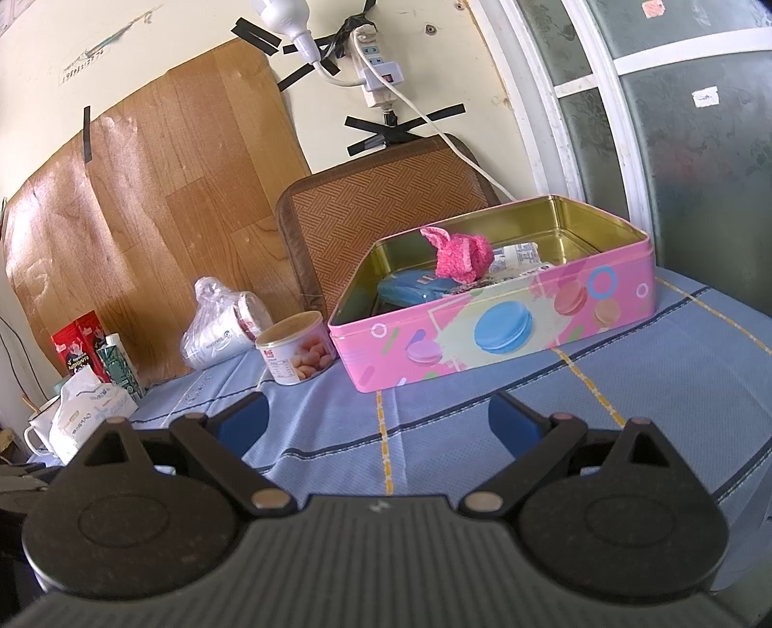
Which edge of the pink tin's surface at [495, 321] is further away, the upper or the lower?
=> Lower
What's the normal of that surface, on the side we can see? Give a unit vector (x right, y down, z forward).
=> x=-0.13, y=0.39, z=-0.91
